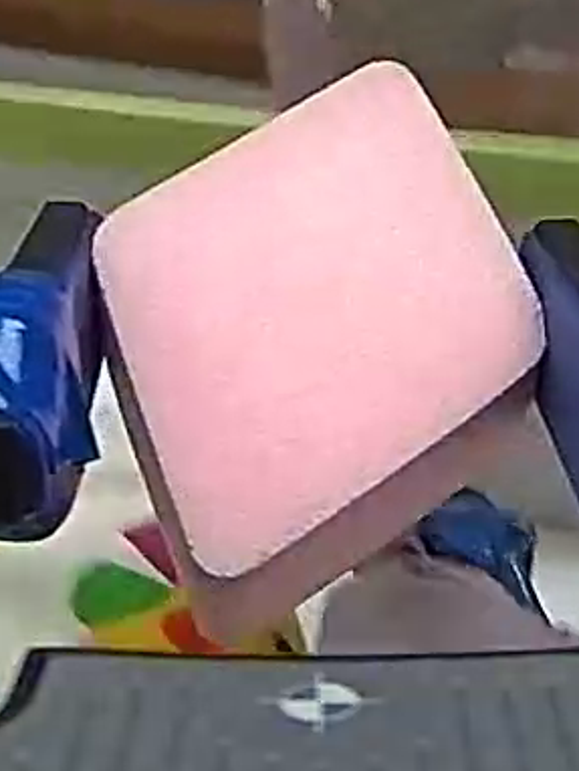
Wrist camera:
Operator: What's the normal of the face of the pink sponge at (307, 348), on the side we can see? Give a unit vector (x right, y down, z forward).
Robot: [-0.06, -0.12, -0.99]
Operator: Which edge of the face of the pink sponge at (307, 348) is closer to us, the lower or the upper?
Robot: Lower
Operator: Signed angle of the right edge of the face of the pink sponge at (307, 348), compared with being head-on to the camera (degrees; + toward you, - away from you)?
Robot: 3
